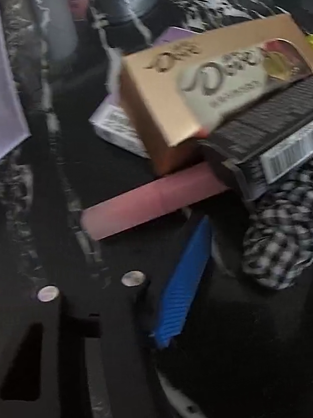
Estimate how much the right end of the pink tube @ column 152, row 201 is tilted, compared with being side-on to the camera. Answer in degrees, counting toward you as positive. 9
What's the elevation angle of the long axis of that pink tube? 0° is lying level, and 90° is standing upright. 5°
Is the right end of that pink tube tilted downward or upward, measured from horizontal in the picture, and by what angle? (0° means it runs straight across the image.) up by 21°
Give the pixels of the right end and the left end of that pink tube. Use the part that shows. column 222, row 173 and column 82, row 228
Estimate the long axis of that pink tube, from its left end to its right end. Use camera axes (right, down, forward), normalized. (0.92, -0.36, -0.14)
